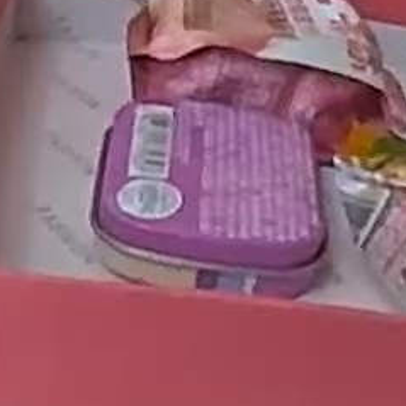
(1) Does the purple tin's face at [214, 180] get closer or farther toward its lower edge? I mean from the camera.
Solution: Closer
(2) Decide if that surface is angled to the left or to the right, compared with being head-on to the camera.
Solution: Right
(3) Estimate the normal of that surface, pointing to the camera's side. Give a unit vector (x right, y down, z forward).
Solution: [0.12, -0.80, -0.58]
